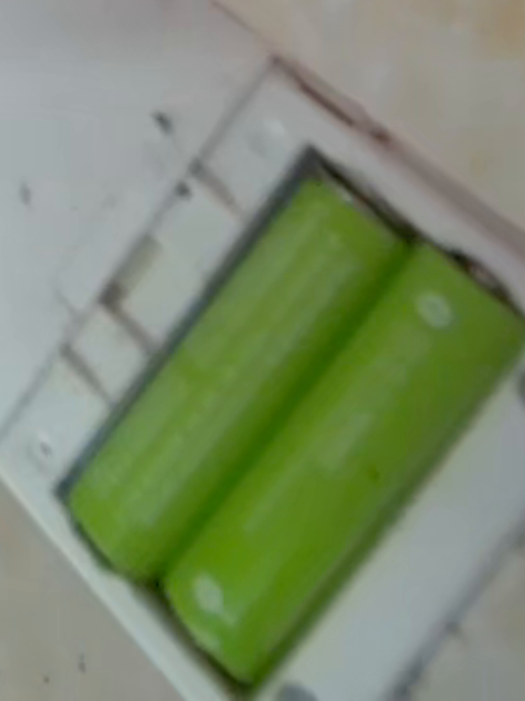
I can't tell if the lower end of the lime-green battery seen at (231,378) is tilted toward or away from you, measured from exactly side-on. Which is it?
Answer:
away
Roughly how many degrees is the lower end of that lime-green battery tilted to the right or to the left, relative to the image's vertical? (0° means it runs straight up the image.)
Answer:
left by 37 degrees
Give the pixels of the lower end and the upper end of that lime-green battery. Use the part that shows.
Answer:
(99,557) and (361,202)
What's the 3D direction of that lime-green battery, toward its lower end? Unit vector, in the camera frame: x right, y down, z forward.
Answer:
[-0.63, 0.76, 0.17]
